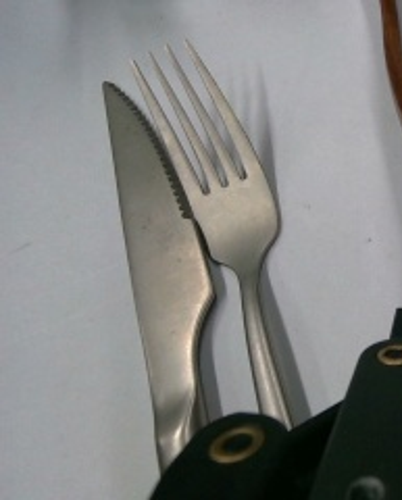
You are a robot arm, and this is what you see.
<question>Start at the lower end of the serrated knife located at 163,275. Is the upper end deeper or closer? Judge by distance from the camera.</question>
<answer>deeper</answer>
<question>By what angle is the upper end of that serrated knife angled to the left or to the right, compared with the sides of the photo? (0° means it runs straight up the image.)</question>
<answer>10° to the left</answer>
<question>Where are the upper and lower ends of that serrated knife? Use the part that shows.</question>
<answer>131,85 and 194,459</answer>
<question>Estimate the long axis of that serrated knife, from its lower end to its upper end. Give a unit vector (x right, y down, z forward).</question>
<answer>x=-0.16, y=-0.82, z=0.54</answer>
